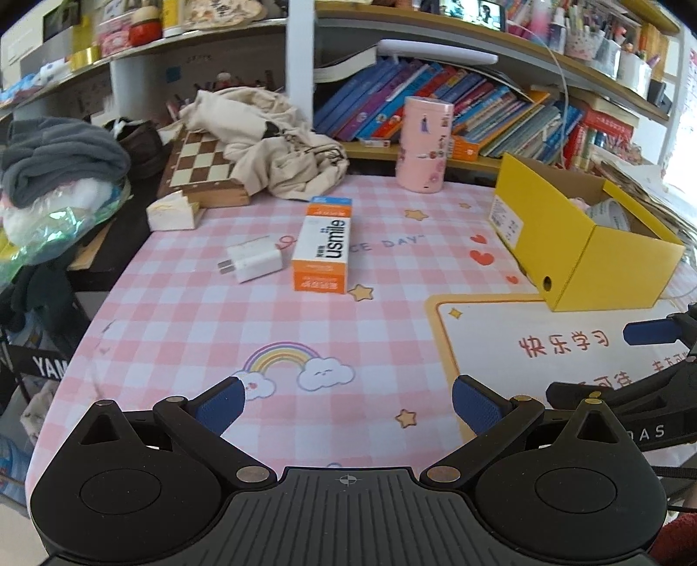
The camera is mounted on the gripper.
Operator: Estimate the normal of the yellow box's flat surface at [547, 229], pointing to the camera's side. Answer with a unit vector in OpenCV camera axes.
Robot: [-1.00, 0.00, -0.08]
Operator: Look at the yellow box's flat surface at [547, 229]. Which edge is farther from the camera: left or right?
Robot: the left edge
